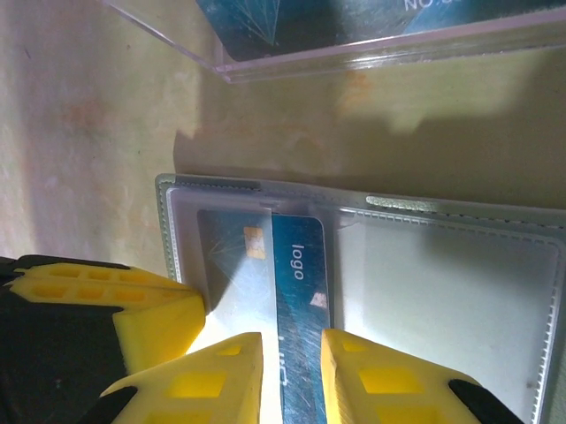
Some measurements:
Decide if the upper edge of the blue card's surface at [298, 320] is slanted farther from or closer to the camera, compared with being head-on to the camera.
closer
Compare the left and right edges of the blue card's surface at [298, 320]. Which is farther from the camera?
left
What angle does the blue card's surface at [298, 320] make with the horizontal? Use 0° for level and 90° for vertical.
6 degrees
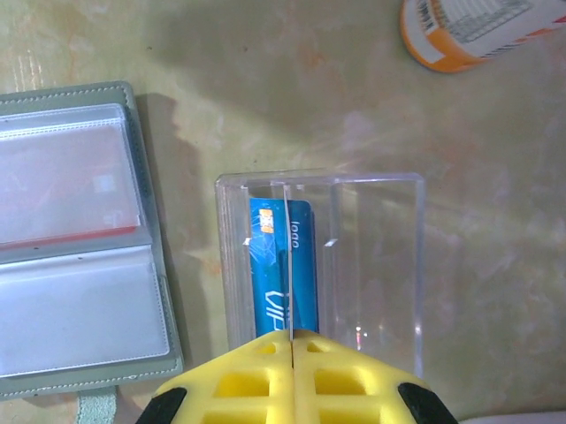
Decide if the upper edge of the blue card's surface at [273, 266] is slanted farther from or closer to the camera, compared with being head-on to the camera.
closer
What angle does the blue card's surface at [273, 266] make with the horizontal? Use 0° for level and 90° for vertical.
46 degrees
